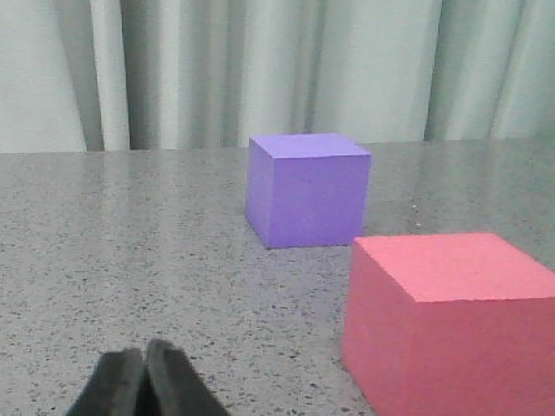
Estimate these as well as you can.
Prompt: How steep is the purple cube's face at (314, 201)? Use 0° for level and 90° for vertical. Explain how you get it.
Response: Normal (right, down, forward): [0.28, 0.34, -0.90]
Up: [0.06, -0.94, -0.32]
Result: 89°

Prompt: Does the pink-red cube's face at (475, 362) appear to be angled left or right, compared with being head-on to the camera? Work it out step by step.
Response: Normal (right, down, forward): [0.23, 0.33, -0.92]
Result: Right

